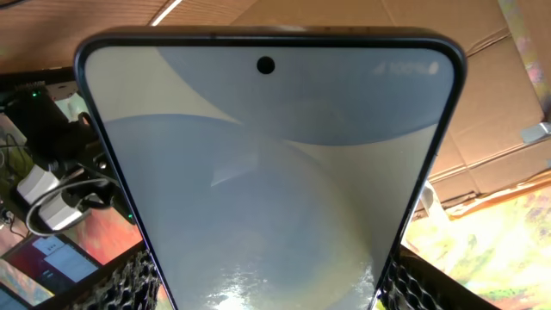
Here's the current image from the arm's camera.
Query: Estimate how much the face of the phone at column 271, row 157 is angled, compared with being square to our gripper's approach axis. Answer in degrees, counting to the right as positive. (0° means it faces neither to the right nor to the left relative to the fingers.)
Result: -1
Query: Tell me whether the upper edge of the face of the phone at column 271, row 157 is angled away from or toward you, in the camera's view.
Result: Toward me.
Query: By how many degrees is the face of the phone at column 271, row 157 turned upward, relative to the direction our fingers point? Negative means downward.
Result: -5
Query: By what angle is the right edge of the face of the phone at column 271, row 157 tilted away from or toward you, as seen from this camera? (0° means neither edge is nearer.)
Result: Toward me by 3 degrees.
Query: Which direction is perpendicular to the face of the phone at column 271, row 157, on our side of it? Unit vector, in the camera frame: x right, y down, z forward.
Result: (-0.03, 0.52, -0.85)
